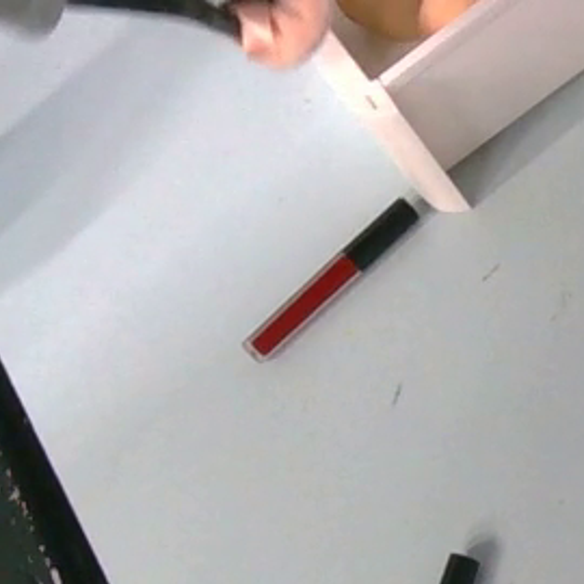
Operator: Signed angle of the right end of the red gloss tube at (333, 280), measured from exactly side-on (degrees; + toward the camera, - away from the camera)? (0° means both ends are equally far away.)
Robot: 8
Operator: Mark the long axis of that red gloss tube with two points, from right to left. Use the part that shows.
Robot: (414, 206) and (250, 354)
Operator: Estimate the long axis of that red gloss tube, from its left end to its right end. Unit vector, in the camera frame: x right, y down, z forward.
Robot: (0.72, -0.67, -0.17)
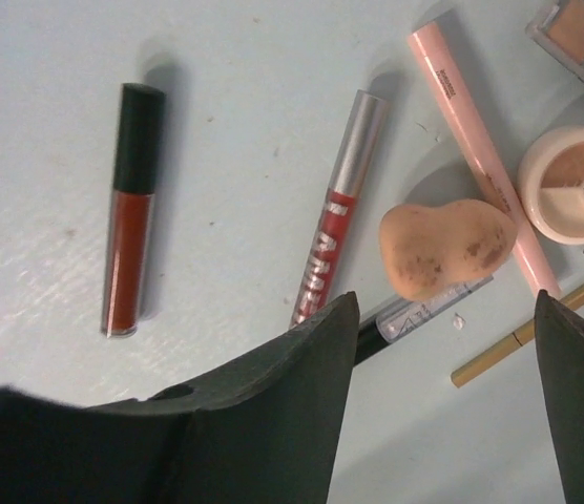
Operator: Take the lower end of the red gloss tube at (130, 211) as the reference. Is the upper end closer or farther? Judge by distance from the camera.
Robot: Closer.
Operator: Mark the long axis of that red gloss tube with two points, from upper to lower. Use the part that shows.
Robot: (145, 85) and (116, 336)
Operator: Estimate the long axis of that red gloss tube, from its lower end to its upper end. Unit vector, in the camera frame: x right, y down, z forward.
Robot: (0.21, -0.88, -0.42)
